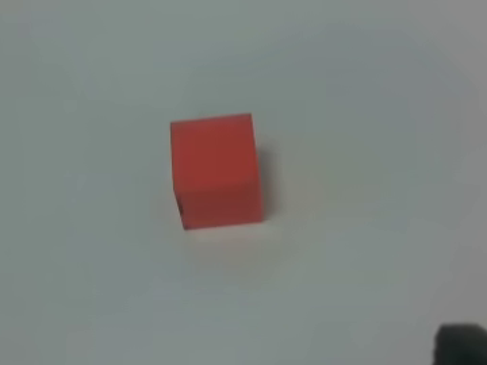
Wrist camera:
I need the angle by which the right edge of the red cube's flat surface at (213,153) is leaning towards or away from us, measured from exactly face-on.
Towards by 5 deg
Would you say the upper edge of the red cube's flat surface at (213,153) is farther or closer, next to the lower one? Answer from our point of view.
Farther
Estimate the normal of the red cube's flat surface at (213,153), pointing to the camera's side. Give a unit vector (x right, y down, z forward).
(-0.04, -0.49, -0.87)
